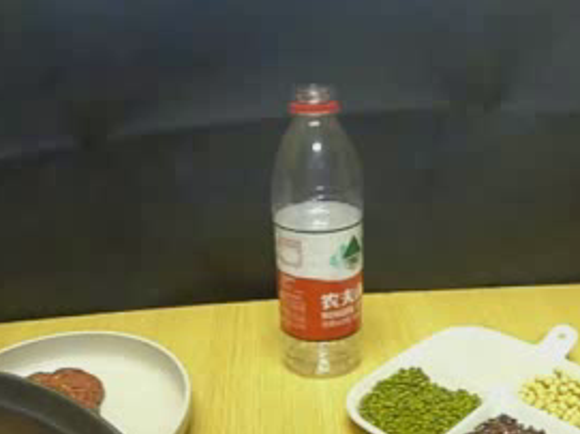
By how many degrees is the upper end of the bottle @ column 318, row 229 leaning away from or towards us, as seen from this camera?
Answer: towards by 12 deg
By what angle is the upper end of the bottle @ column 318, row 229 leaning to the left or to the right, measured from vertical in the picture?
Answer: 0 deg
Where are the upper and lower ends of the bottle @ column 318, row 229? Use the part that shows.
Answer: column 317, row 84 and column 317, row 375
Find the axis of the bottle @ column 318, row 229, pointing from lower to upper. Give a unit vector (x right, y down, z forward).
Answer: (-0.01, -0.99, -0.17)
